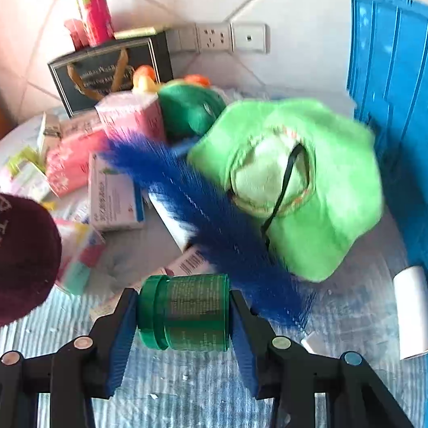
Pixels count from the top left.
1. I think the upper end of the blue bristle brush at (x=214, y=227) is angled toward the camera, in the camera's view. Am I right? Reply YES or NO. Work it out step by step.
Ends: upper (x=119, y=131); lower (x=304, y=328)
Axis, lower to upper (right, down, forward): (-0.67, -0.69, 0.28)
Result: NO
